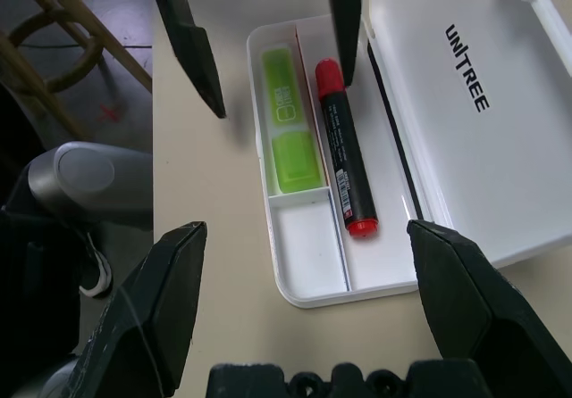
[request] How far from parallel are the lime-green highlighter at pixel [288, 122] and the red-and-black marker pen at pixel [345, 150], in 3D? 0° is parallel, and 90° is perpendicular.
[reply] 2 deg.
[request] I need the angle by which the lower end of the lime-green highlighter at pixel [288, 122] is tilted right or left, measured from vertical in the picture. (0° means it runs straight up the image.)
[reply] Right by 11 deg.
